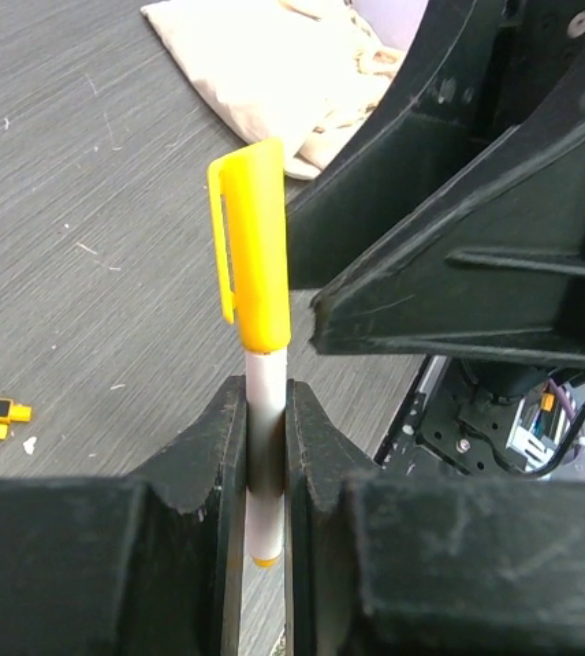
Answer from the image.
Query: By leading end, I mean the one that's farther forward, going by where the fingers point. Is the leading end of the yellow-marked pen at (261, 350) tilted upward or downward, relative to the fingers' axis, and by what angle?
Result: upward by 65 degrees
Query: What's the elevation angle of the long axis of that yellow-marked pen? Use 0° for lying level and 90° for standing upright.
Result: 50 degrees
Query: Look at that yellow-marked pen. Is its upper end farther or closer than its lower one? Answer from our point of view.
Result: closer
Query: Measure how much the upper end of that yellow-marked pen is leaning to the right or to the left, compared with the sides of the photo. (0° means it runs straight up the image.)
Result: to the left by 3 degrees
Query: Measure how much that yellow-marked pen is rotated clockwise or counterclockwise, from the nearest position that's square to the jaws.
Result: counterclockwise by 3 degrees
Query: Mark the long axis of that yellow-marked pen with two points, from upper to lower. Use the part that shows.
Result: (251, 141) and (272, 565)
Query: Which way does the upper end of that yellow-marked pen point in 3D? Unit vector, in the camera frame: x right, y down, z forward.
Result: [-0.02, -0.90, -0.43]
